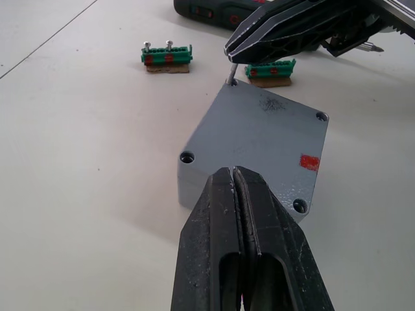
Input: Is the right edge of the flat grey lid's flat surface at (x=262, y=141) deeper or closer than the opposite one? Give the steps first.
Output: Normal (right, down, forward): x=0.10, y=-0.52, z=-0.85
Result: Deeper
